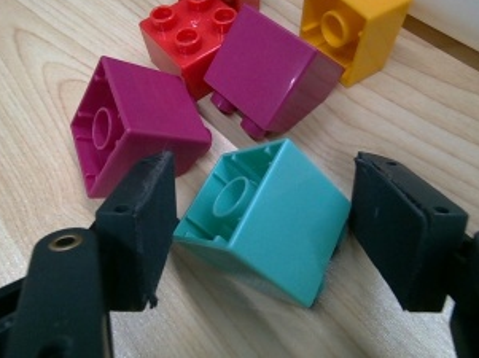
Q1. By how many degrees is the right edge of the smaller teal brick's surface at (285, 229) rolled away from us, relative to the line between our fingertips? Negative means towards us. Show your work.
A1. Normal (right, down, forward): [0.54, -0.09, -0.84]
Line between the fingertips: [1.00, 0.00, 0.02]
Result: 32

